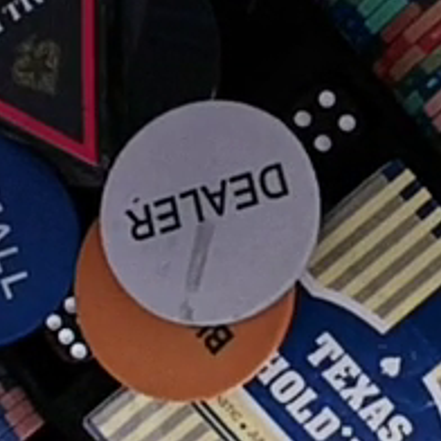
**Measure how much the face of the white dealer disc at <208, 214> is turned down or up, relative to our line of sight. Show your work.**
Normal (right, down, forward): [-0.27, -0.21, -0.94]
Result: 13° up

